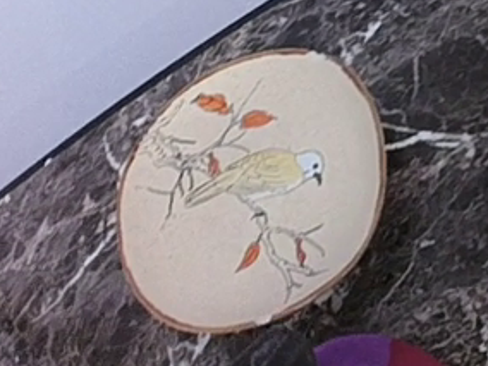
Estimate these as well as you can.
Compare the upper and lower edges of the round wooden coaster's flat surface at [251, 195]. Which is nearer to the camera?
the lower edge
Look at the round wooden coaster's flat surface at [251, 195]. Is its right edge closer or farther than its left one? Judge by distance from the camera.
closer
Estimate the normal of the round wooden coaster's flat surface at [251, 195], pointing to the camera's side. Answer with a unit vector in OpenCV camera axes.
[-0.49, -0.45, -0.74]
